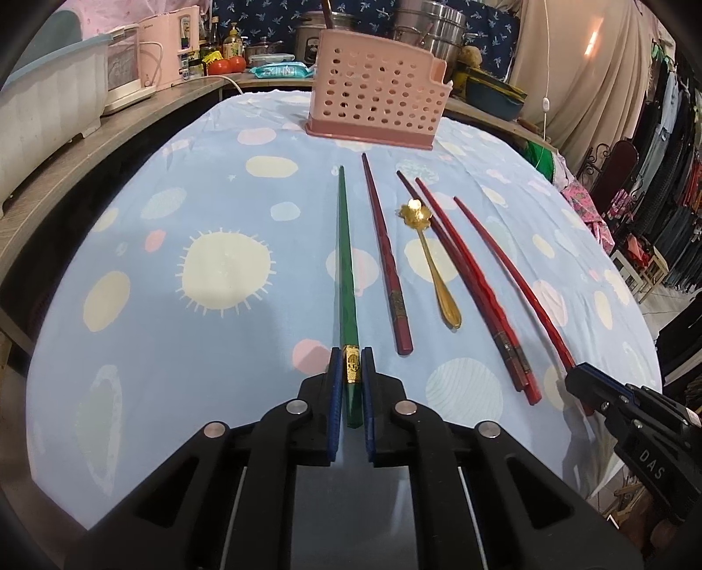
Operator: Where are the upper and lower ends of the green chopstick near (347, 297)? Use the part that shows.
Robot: (340, 166) and (355, 428)
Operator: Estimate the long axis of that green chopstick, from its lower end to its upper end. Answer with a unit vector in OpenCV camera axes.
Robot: [-0.05, -0.74, 0.67]
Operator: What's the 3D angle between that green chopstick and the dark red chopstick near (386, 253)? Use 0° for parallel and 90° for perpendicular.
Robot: 4 degrees
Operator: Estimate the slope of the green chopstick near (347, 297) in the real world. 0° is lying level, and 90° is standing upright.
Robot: 4 degrees
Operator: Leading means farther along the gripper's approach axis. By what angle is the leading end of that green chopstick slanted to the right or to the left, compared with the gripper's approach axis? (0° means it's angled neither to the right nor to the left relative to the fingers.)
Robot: 3 degrees to the left
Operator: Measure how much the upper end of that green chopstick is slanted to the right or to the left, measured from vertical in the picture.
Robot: 3 degrees to the left
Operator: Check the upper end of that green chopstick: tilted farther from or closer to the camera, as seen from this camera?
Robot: farther from the camera
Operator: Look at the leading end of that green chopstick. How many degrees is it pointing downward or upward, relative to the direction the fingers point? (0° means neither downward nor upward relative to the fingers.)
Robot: 33 degrees upward
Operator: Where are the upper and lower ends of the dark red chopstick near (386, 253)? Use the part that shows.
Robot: (362, 153) and (406, 354)
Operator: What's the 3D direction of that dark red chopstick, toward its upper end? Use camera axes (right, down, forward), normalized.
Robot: [-0.06, -0.78, 0.62]
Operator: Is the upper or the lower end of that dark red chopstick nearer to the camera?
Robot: the lower end
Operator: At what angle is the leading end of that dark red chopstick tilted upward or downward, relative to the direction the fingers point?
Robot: 36 degrees upward
